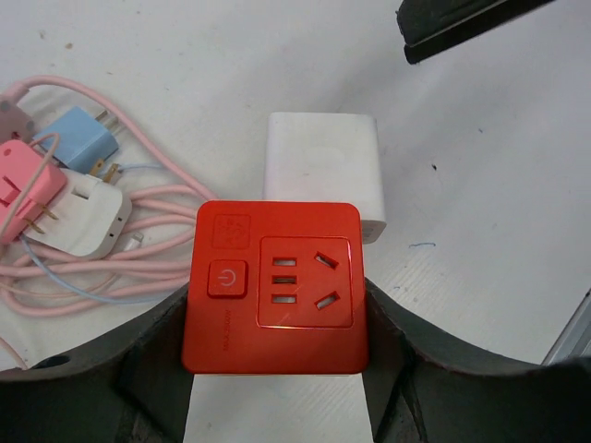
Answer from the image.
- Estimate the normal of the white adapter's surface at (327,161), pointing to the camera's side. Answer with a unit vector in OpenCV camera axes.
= x=0.02, y=-0.42, z=-0.91
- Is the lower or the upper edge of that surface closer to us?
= the lower edge
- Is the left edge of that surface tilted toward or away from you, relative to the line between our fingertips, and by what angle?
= toward me by 1 deg
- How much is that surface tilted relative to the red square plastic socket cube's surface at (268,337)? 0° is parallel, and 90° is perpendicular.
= 2 deg
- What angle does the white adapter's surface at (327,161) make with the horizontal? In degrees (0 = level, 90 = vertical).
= 9 deg
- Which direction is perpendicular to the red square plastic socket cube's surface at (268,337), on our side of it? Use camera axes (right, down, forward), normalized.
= x=0.03, y=-0.40, z=-0.92
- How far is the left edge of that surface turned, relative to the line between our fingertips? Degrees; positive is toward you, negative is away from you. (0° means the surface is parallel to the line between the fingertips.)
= 2
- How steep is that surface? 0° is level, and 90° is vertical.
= 7 deg
